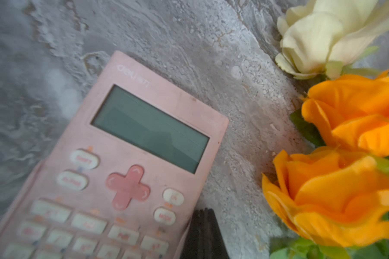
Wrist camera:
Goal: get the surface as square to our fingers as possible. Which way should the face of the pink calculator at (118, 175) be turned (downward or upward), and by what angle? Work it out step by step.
Normal (right, down, forward): (0.21, -0.15, -0.97)
Fingers: (0.06, -0.44, 0.90)
Result: turn it down by 35 deg

